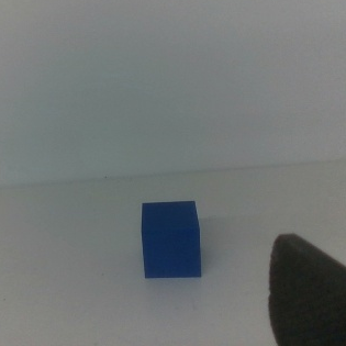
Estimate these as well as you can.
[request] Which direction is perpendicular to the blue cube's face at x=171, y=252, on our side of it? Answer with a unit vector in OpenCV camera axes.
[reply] (0.07, 0.44, -0.90)
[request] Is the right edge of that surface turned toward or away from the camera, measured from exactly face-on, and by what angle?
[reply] 4° away.
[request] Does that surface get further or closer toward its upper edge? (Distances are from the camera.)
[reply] Closer.
